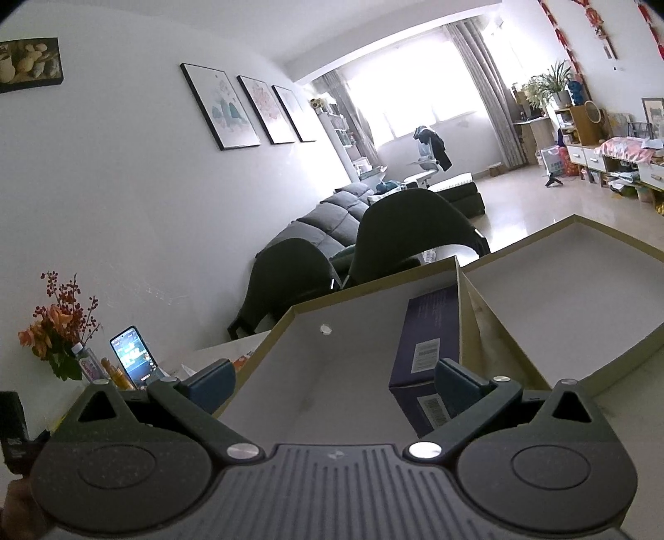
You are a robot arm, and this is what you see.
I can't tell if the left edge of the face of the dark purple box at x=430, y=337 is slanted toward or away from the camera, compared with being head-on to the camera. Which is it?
away

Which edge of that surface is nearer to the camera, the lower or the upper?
lower

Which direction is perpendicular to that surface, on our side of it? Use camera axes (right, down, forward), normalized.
x=-0.44, y=-0.86, z=-0.25

